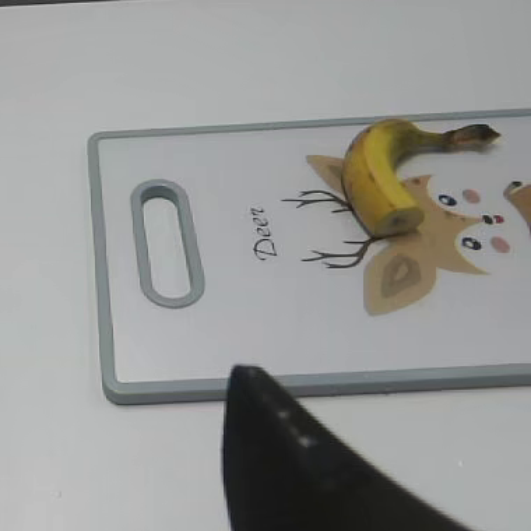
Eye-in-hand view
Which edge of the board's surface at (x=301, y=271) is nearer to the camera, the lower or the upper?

Lower

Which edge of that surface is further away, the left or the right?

Right

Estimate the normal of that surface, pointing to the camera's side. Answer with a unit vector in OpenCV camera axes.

(0.15, -0.63, -0.76)

